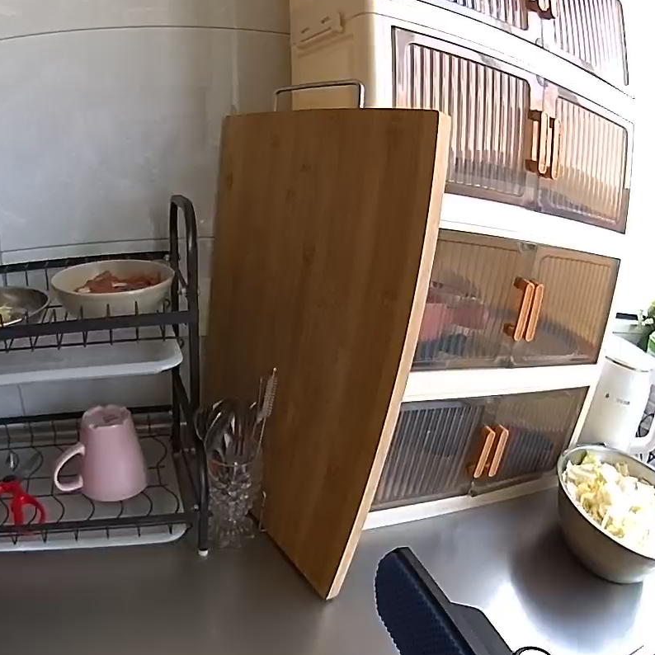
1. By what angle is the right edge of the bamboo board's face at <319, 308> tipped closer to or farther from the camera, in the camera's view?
51° closer to the camera.
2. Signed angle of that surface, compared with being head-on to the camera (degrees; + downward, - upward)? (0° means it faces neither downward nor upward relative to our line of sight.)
2
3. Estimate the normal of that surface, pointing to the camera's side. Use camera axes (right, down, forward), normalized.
x=-0.77, y=0.04, z=-0.64
